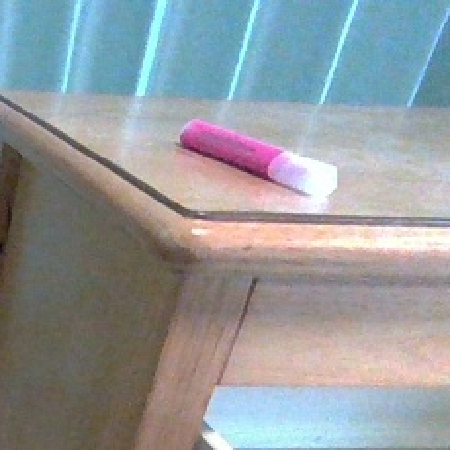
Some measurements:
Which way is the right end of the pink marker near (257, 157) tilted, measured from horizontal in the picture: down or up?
down

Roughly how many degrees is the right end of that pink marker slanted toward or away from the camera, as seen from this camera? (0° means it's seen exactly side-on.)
toward by 53 deg

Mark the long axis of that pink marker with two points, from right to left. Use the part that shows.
(335, 186) and (183, 128)

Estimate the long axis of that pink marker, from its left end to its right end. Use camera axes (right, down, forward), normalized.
x=0.52, y=0.32, z=-0.79

